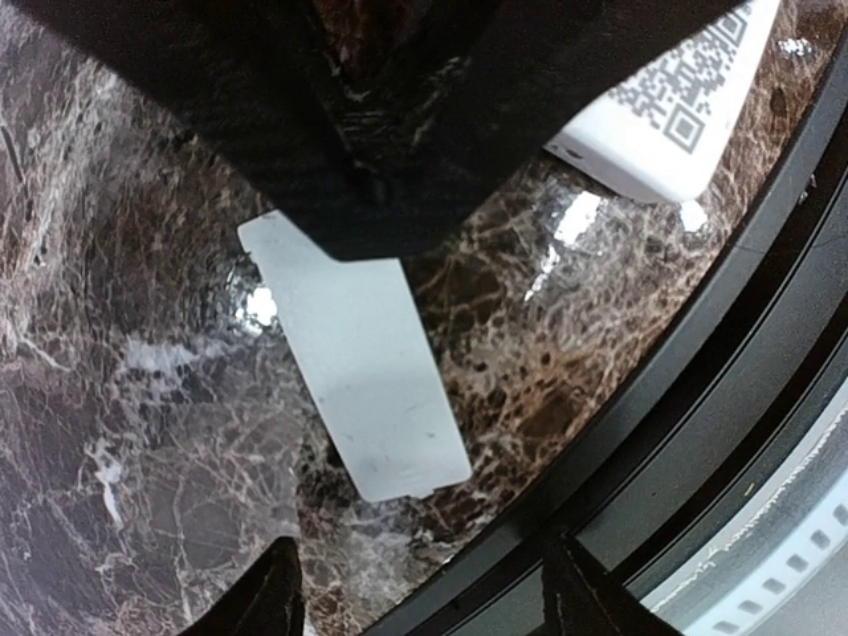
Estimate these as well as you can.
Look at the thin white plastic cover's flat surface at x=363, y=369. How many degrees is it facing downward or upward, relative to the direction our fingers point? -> Up by 8°.
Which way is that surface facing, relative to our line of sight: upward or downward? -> Down.
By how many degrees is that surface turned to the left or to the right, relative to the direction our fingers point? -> Left by 1°.
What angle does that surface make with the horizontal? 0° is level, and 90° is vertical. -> 2°.
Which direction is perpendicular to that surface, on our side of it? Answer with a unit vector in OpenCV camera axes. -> (0.00, 0.28, -0.96)
